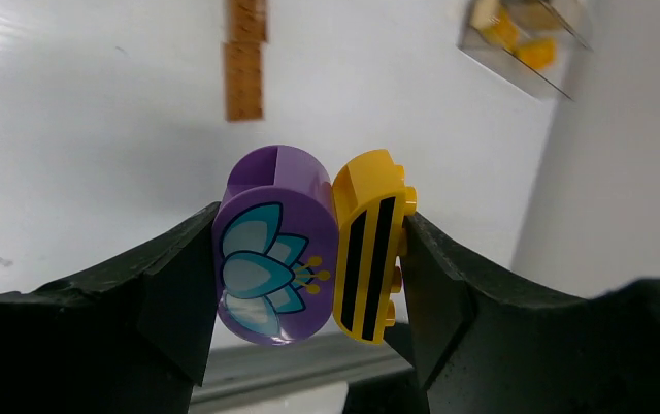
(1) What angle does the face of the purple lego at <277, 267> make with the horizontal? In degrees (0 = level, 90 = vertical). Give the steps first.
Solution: Normal (right, down, forward): (0.09, 0.49, -0.87)
Up: (0.61, 0.27, -0.75)
Result: 33°
